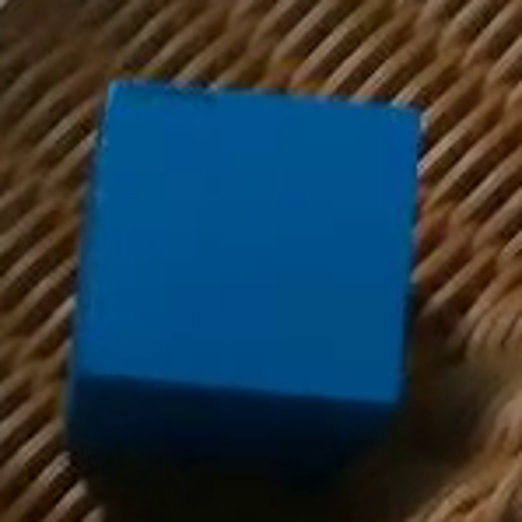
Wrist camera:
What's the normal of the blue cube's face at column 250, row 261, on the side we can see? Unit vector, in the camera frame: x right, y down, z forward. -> (0.02, -0.38, -0.92)
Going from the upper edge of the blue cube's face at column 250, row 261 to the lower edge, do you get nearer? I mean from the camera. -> yep
